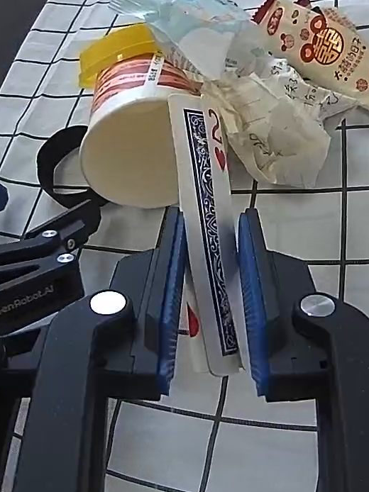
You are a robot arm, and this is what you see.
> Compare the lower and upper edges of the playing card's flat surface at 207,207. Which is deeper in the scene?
Upper.
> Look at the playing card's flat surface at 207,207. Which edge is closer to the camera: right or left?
Left.
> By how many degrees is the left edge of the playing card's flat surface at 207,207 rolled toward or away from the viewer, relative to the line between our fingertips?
32 deg toward.
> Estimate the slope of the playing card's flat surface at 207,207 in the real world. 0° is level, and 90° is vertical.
48 deg.
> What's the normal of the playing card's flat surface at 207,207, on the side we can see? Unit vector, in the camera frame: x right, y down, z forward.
[0.48, -0.27, -0.83]
